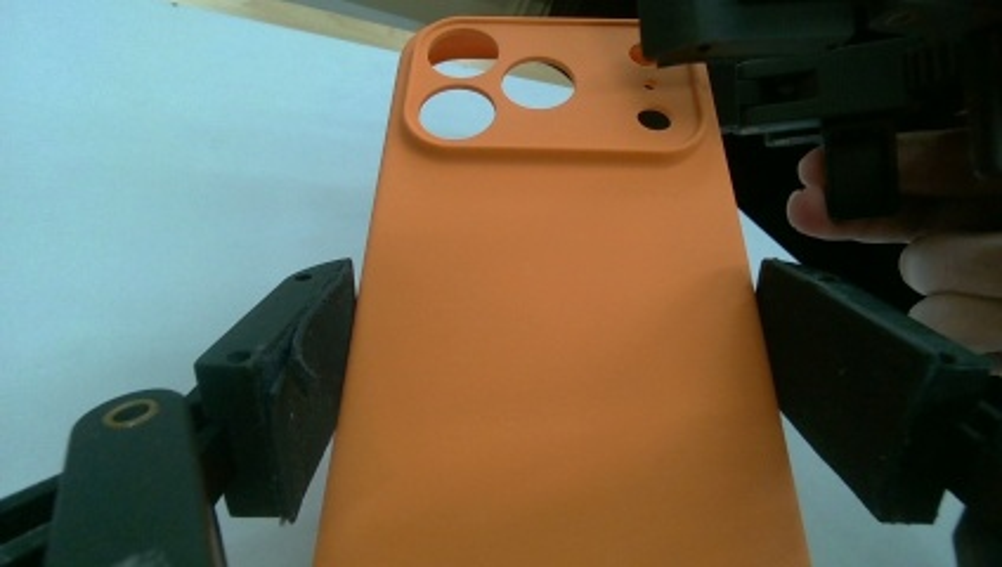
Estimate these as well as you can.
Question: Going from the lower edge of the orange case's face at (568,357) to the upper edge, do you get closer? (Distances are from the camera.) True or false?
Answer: False.

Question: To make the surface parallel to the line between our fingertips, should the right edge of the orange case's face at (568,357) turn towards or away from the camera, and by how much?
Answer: Turn it towards the camera by 1°.

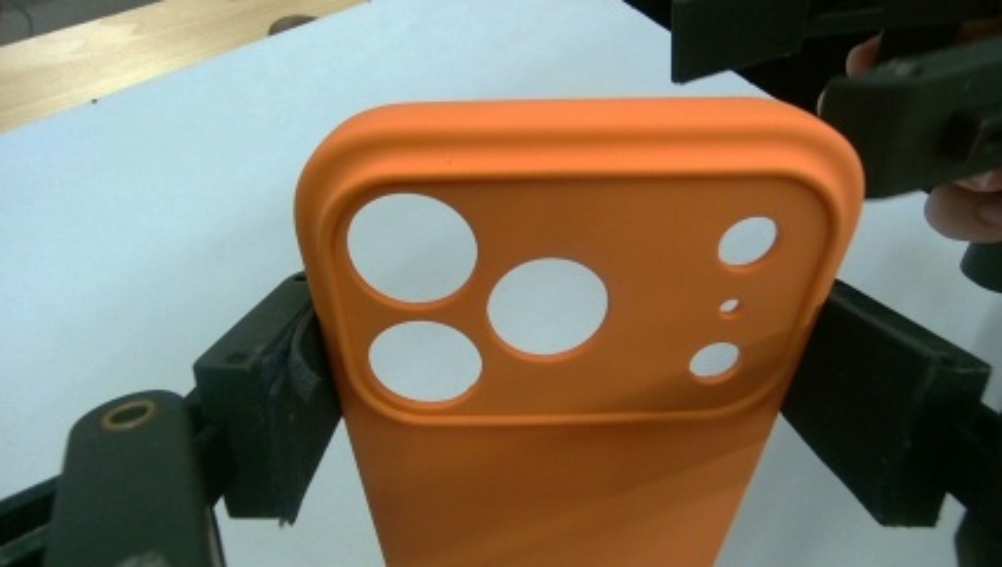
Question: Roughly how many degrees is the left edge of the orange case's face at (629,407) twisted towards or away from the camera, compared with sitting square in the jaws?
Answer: 0°.

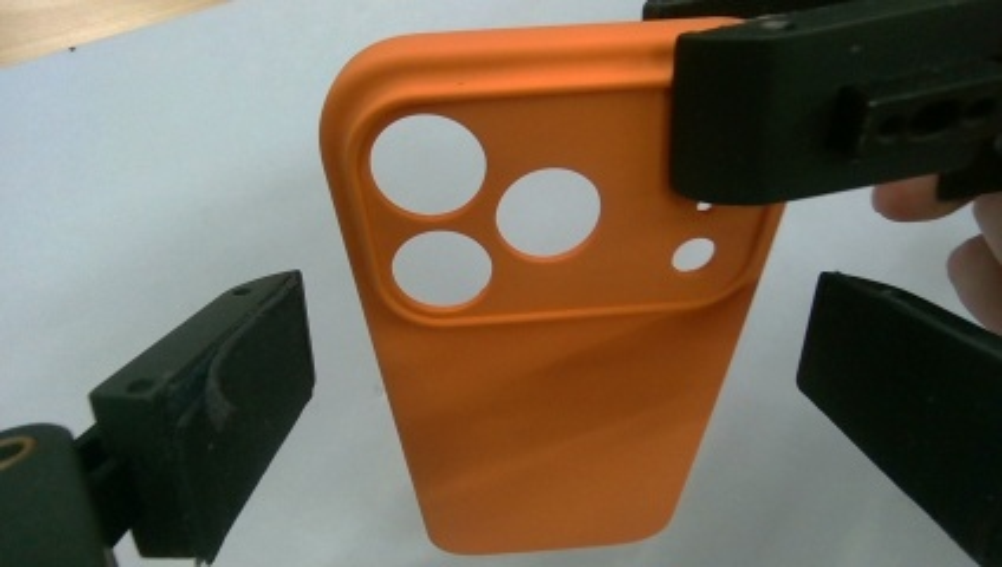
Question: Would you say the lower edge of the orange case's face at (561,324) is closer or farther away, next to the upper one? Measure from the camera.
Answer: Farther away.

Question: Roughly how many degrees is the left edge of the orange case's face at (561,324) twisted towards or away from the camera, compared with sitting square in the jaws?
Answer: Towards by 4°.

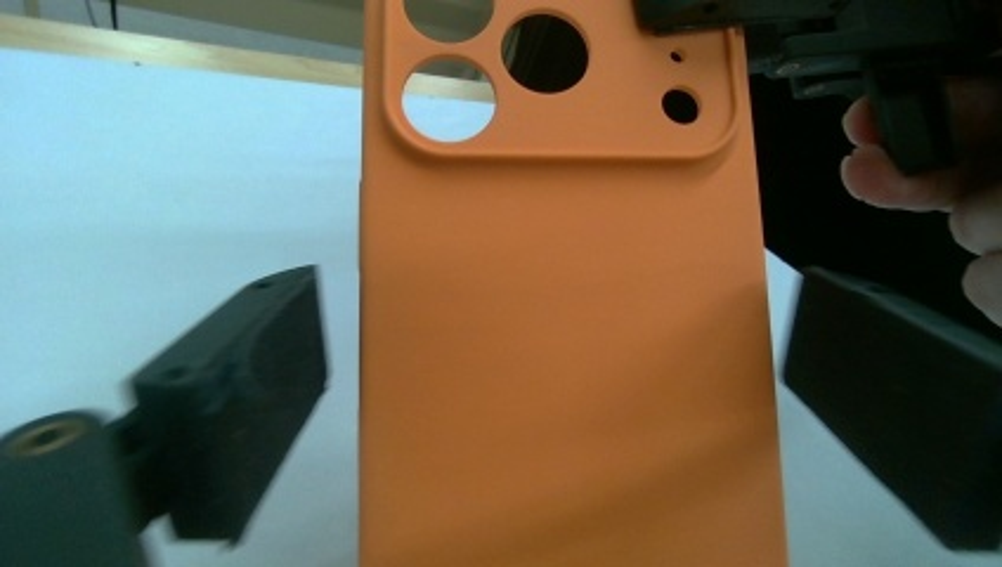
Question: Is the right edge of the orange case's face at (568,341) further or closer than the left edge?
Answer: Further.

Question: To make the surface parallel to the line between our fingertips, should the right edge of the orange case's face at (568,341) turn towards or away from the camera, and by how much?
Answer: Turn it towards the camera by 6°.

